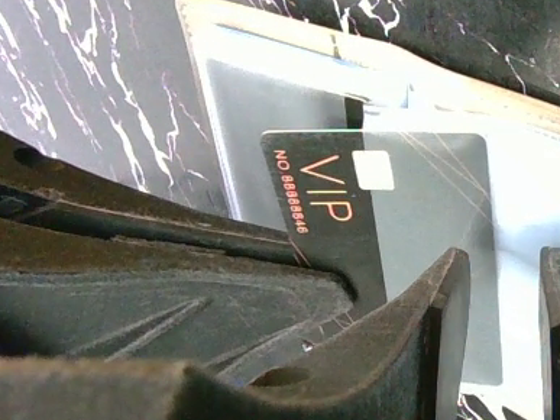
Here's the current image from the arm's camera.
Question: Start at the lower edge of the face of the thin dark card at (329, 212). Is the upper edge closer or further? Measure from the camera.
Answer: closer

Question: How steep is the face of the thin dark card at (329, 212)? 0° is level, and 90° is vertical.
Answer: 32 degrees

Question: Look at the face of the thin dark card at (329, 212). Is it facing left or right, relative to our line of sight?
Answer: left

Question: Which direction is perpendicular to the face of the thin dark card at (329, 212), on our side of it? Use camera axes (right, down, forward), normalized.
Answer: (-0.37, 0.58, -0.73)

